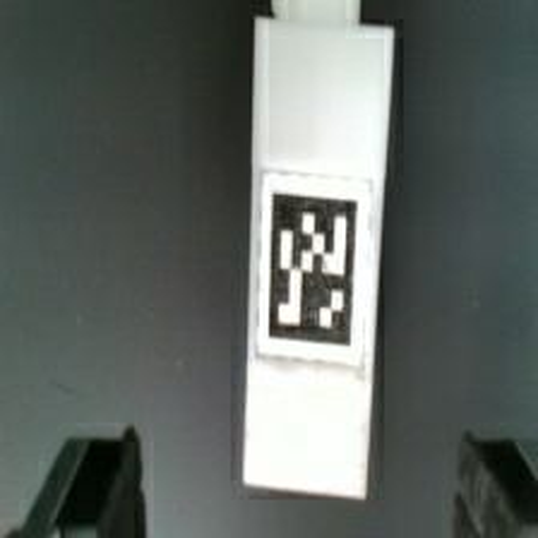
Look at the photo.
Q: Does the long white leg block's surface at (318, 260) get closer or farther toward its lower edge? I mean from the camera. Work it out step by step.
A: Normal (right, down, forward): (-0.06, 0.17, -0.98)
Result: Farther.
